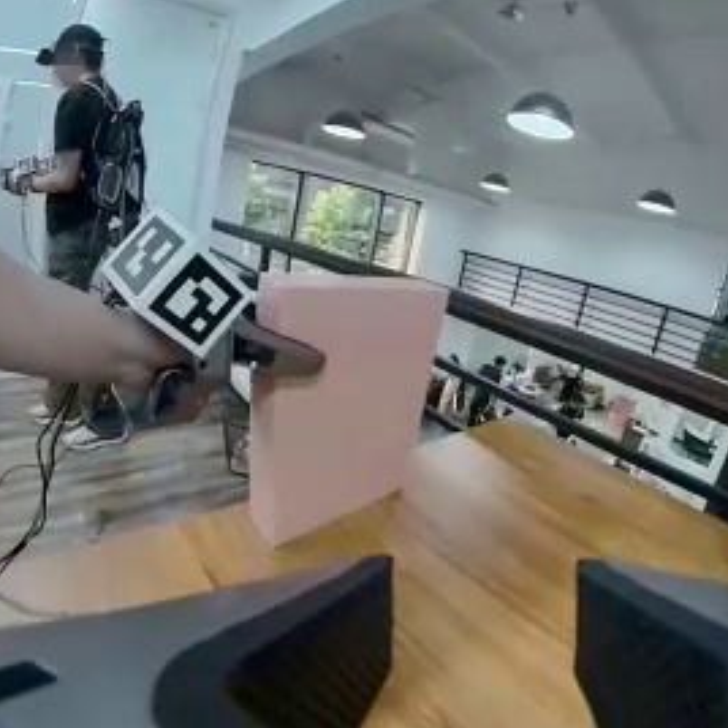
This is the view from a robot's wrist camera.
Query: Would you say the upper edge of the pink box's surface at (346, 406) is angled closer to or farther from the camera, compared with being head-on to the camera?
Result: Closer to the camera
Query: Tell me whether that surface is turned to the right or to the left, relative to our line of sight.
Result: To the right
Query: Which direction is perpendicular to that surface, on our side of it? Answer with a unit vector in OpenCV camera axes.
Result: (0.61, 0.34, -0.72)
